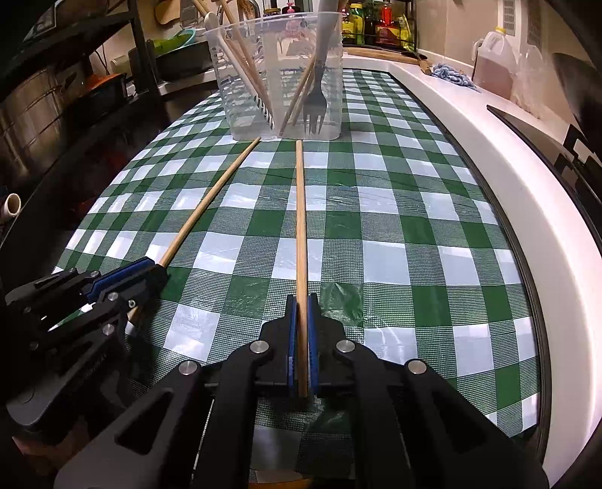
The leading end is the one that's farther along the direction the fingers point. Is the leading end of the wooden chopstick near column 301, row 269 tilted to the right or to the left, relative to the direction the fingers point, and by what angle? Left by 1 degree
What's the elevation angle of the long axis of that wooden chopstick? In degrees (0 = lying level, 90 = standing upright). 2 degrees
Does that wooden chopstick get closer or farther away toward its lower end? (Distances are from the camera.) Closer
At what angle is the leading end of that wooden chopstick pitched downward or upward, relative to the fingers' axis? Up by 36 degrees
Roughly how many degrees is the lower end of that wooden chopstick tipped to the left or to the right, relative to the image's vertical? Right by 1 degree
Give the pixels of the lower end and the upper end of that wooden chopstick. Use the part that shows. column 303, row 397 and column 299, row 140
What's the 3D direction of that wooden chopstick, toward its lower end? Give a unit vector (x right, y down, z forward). [0.01, 0.77, -0.63]
